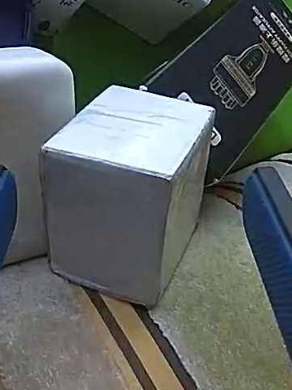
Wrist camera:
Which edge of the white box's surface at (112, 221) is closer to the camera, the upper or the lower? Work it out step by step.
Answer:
Normal (right, down, forward): x=-0.30, y=0.52, z=-0.80
Result: Upper
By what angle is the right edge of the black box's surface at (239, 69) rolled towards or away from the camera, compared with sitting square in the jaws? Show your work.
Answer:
Normal (right, down, forward): x=0.49, y=-0.13, z=-0.86
Line between the fingertips: x=1.00, y=0.00, z=0.05
Result: Away by 26 degrees
